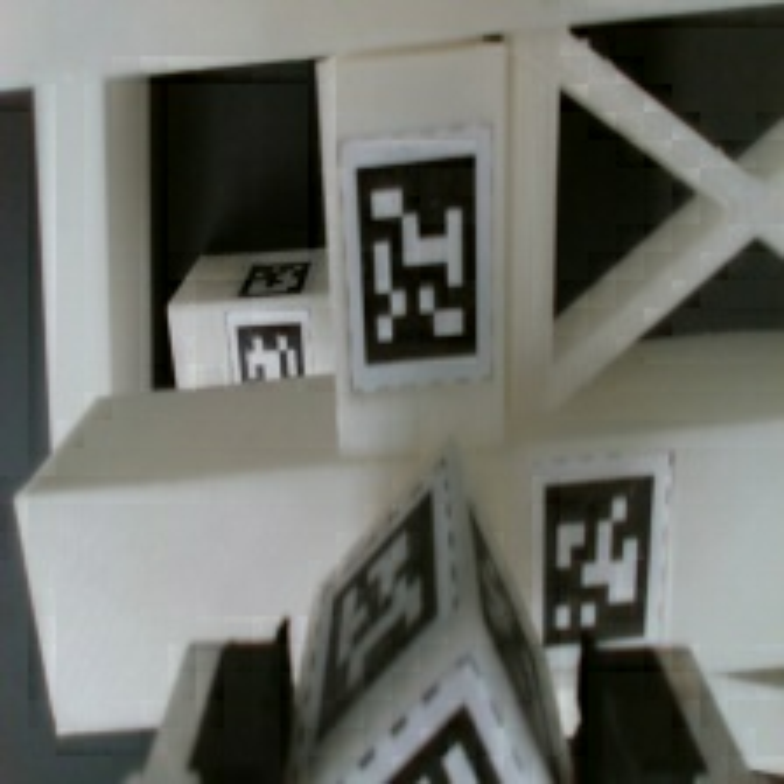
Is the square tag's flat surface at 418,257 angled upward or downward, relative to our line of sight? Downward.
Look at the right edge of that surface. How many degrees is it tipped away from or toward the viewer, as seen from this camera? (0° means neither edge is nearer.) Away from the viewer by 3 deg.
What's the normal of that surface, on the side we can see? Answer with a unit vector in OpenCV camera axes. (0.00, 0.34, -0.94)
